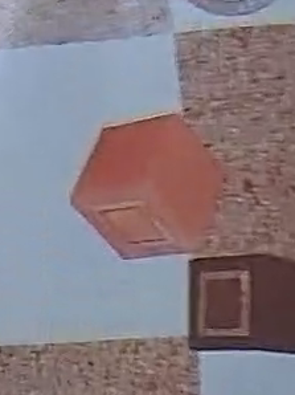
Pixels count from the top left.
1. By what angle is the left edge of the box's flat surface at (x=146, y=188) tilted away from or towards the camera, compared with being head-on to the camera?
6 deg away
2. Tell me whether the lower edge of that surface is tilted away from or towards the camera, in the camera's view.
towards
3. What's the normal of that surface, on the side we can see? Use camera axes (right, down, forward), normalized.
[-0.10, -0.15, -0.98]
